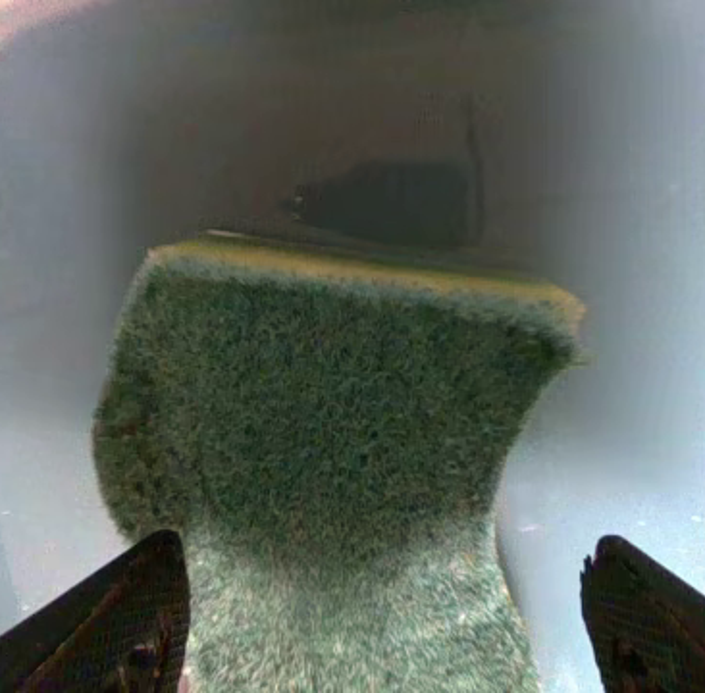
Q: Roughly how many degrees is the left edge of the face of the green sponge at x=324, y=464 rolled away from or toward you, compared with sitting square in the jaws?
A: 0°
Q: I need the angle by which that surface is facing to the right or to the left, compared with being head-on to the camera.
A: to the left by 6°
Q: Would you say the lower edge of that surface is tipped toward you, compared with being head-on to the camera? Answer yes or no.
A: no
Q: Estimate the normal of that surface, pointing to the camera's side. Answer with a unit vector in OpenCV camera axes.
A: (-0.05, 0.26, -0.96)
